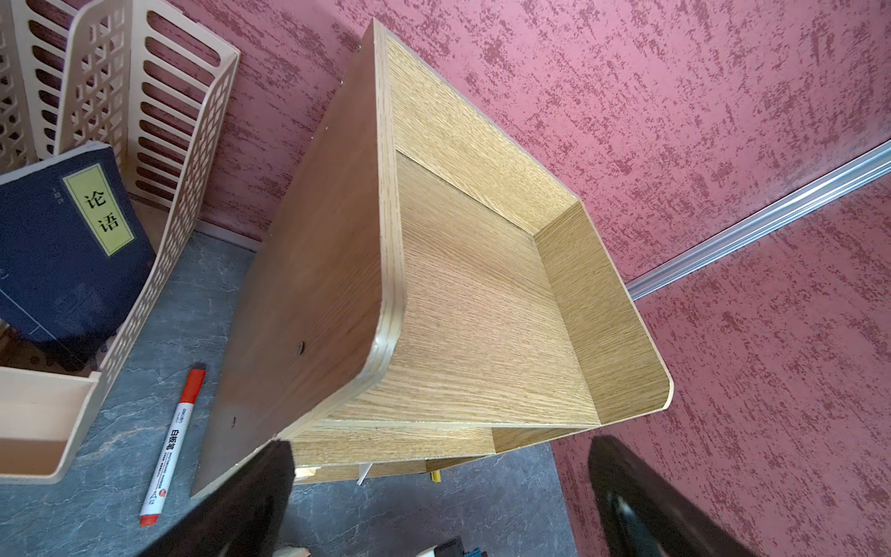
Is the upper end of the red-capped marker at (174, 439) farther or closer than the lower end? farther
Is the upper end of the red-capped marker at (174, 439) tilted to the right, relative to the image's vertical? yes
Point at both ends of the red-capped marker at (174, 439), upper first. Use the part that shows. (197, 368) and (146, 526)
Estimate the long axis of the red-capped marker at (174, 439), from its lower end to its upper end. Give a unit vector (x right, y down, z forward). [-0.11, -0.82, 0.56]
